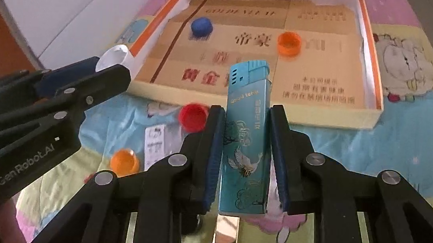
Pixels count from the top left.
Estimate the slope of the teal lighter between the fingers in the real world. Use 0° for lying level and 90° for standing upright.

12°

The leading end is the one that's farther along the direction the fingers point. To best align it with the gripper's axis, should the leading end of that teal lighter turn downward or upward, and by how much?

turn it down by 39°

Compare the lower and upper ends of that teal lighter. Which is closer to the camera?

lower

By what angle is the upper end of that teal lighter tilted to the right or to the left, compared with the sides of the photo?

right by 2°

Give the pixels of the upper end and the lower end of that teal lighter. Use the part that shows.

<249, 60> and <243, 216>

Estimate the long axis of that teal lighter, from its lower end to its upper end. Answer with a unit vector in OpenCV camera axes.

x=0.09, y=-0.95, z=0.31

